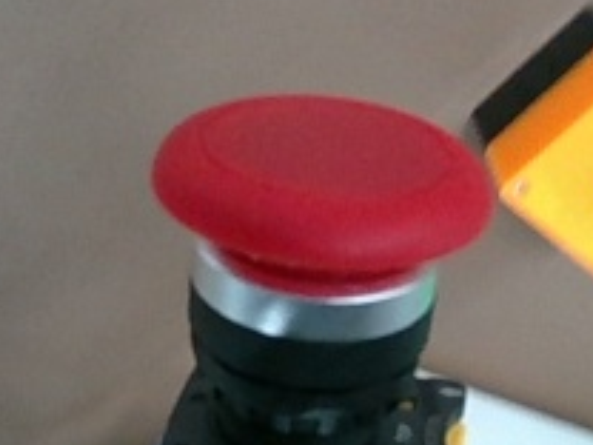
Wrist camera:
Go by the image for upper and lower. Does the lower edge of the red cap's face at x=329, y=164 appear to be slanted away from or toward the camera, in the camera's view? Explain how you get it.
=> Normal (right, down, forward): (0.06, -0.85, -0.52)
Result: Toward the camera
